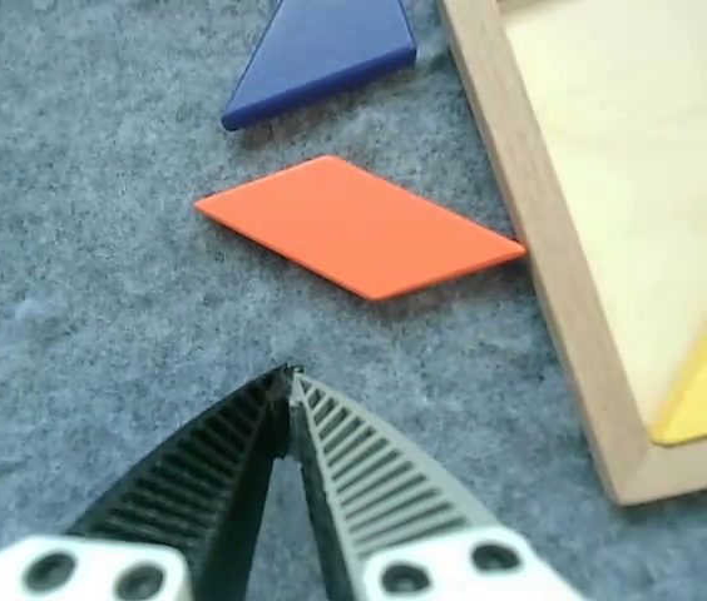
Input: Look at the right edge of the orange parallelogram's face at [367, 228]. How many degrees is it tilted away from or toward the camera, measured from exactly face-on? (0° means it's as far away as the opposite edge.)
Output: Toward the camera by 4°
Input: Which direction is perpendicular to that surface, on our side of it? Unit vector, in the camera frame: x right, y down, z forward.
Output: (-0.09, -0.04, -1.00)
